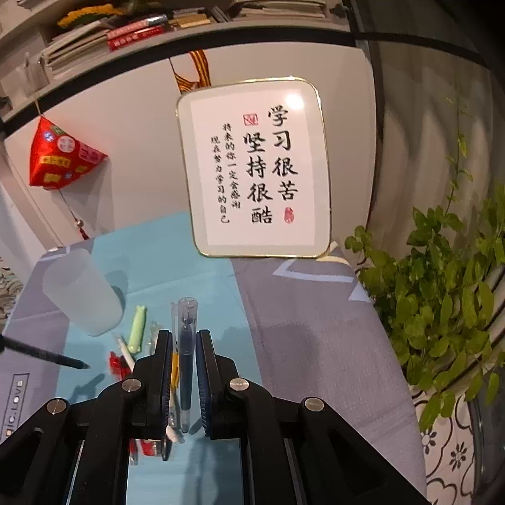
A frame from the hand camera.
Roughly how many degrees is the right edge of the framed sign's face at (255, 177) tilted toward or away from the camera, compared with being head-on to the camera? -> Toward by 6 degrees.
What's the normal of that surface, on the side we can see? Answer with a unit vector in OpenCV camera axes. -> [-0.12, 0.29, -0.95]
